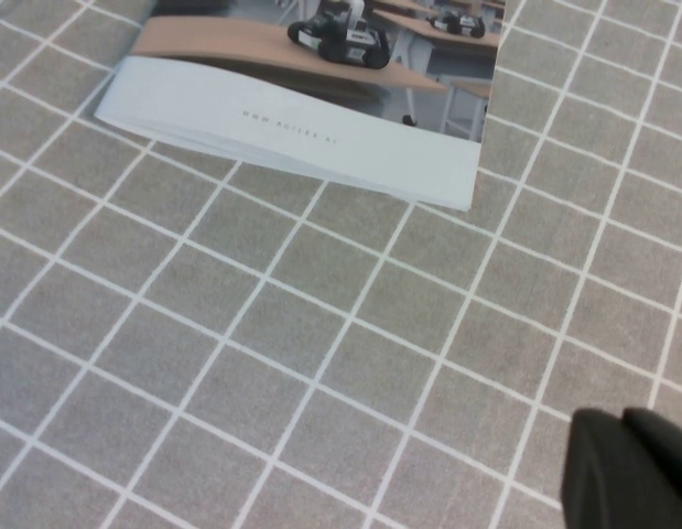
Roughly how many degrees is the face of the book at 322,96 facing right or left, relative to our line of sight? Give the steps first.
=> Normal (right, down, forward): x=0.12, y=-0.46, z=-0.88
Result: 8 degrees right
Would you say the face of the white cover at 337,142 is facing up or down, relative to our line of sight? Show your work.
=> Normal (right, down, forward): x=0.12, y=-0.45, z=-0.89
Result: up
